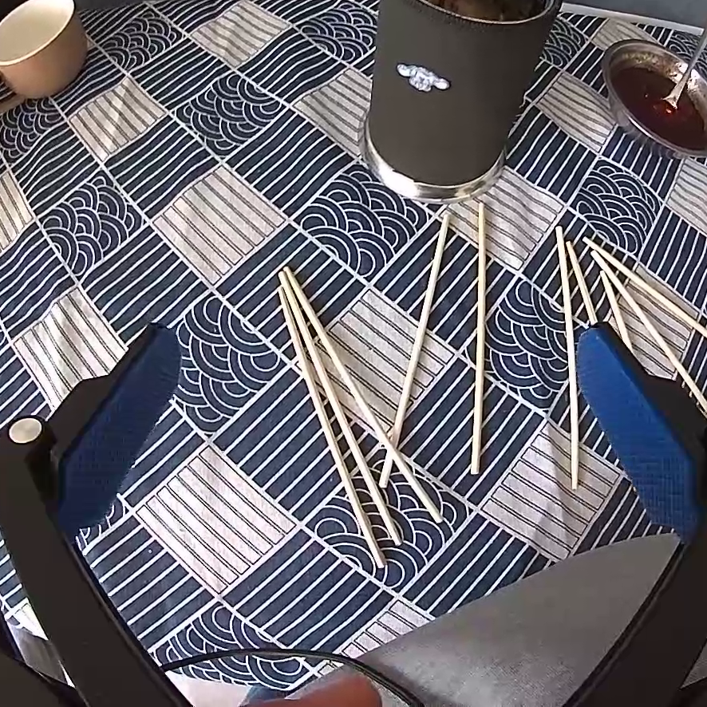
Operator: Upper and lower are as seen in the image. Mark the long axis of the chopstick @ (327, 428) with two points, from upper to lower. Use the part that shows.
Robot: (279, 285) and (382, 567)
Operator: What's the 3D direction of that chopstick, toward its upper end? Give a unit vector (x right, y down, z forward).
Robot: x=-0.33, y=-0.92, z=0.21
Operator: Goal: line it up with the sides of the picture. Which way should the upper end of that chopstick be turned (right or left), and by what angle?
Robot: turn it right by 20°
